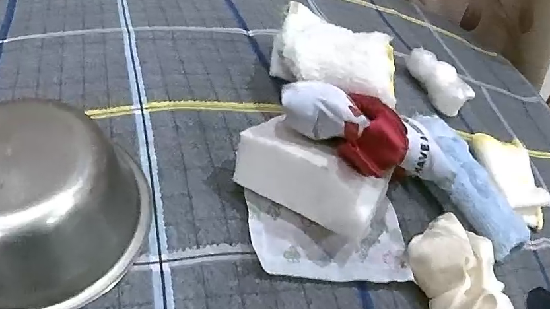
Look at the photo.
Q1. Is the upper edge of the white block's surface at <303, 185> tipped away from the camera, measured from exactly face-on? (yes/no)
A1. no

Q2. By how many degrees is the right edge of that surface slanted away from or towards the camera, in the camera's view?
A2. towards by 22 degrees

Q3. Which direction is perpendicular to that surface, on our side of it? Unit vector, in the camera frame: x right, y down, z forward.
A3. (-0.42, 0.19, -0.89)

